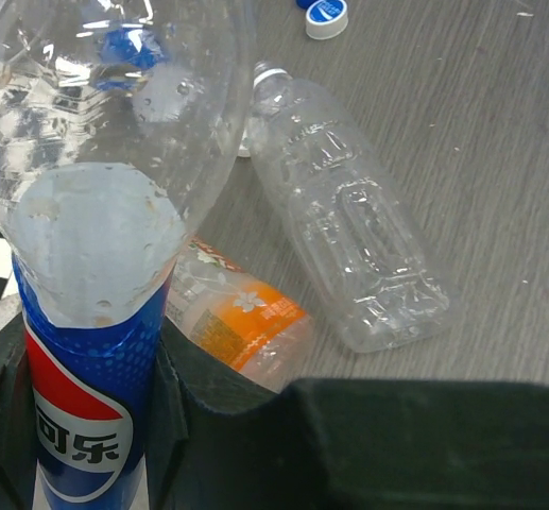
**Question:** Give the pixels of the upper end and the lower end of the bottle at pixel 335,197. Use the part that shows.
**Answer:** 265,59 and 407,343

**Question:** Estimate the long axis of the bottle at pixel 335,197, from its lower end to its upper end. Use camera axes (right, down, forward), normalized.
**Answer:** [-0.31, -0.85, 0.42]

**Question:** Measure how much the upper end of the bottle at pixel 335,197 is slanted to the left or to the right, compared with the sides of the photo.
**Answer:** 26 degrees to the left.

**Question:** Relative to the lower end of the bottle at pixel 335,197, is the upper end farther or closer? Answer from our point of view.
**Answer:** Farther.

